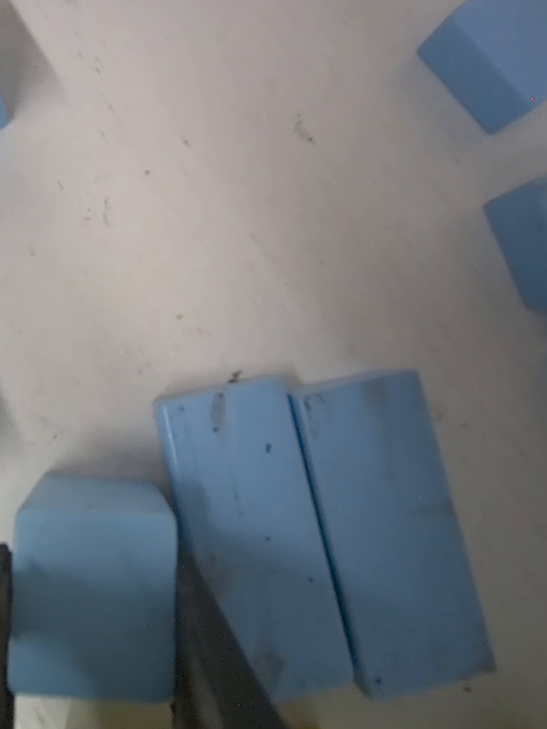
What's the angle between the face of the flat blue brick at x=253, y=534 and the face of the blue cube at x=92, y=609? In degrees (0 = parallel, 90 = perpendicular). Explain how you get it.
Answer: Normal (right, down, forward): (0.37, -0.02, -0.93)
Other normal: (0.31, -0.14, -0.94)
Result: 8°.
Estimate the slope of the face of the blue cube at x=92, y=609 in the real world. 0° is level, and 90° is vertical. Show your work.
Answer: Normal (right, down, forward): (0.31, -0.14, -0.94)
Up: (0.36, -0.03, -0.93)
Result: 7°.
